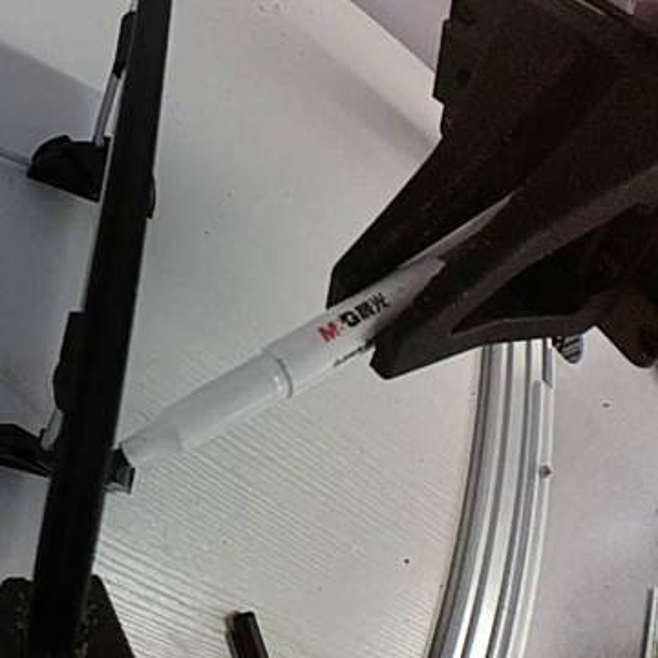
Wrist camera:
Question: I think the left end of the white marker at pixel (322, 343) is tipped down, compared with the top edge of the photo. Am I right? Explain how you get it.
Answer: Ends: left (126, 464); right (508, 206)
Result: yes

